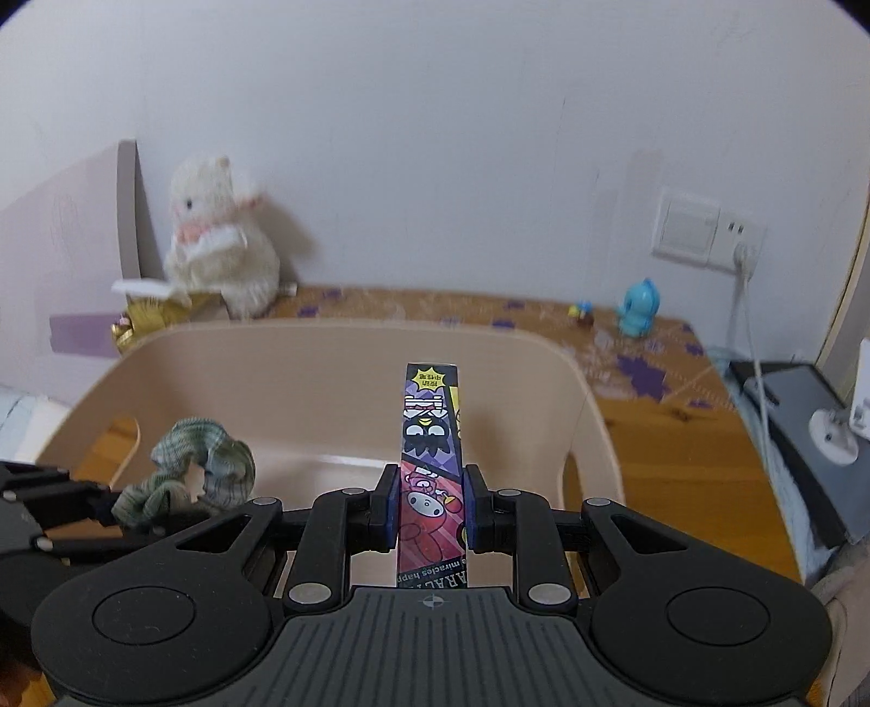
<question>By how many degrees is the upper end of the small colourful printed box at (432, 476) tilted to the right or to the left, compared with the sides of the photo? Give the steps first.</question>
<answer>Ends: upper (430, 364); lower (434, 588)
Result: 1 degree left.</answer>
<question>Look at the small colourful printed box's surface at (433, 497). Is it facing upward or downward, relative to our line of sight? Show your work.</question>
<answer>Normal (right, down, forward): x=0.01, y=-0.81, z=-0.59
Result: Up.</answer>
